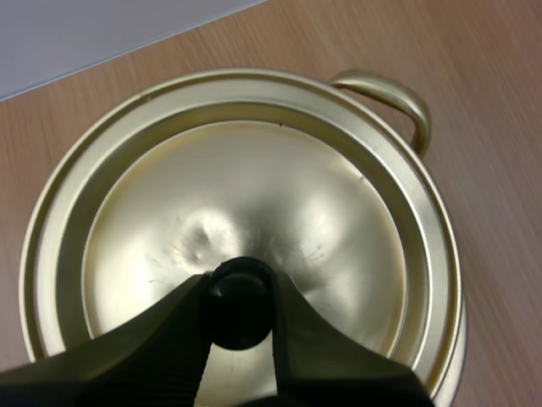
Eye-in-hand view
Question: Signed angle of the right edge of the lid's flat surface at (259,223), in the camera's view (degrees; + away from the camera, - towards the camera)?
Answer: -5

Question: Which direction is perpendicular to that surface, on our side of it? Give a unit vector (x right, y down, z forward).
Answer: x=-0.05, y=-0.05, z=-1.00

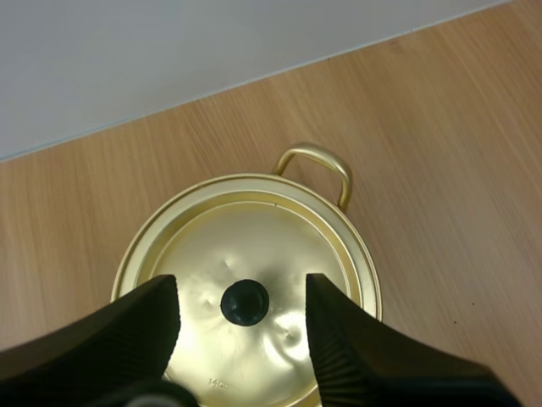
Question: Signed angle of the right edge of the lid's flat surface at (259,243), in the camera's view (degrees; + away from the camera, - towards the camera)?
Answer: 0

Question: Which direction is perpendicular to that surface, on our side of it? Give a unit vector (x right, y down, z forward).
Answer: x=0.03, y=-0.27, z=-0.96

